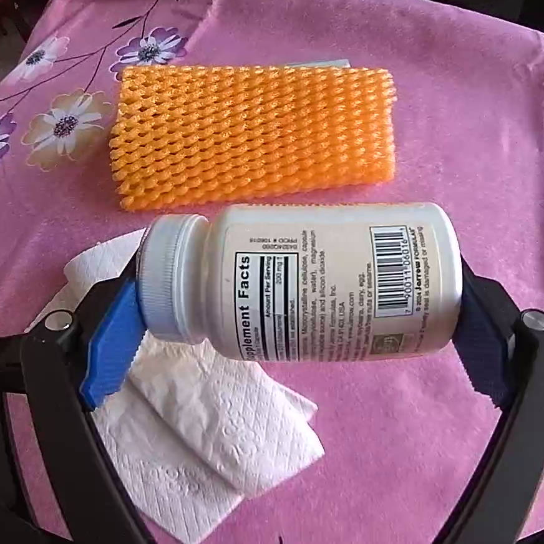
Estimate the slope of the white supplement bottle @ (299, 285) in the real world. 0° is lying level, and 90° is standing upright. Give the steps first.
Ends: left (136, 266); right (463, 287)
Axis, right to left (right, down, forward): x=-0.99, y=-0.08, z=0.13
Up: x=-0.08, y=-0.36, z=-0.93
Result: 1°

